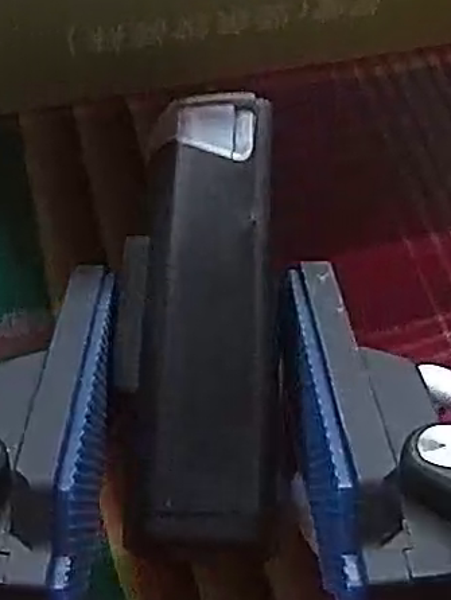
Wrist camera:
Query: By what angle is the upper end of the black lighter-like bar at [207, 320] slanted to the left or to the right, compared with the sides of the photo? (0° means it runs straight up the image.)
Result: 0 degrees
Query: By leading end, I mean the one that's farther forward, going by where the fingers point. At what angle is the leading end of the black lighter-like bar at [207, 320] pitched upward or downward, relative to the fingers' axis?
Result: 38 degrees up
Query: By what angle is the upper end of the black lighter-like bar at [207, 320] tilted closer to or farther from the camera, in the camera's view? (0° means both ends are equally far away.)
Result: 21 degrees farther
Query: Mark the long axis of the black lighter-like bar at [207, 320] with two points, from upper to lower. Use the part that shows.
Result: [207, 92] and [207, 546]
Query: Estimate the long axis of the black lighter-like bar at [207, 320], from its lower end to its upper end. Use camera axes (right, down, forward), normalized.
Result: (-0.01, -0.93, 0.36)
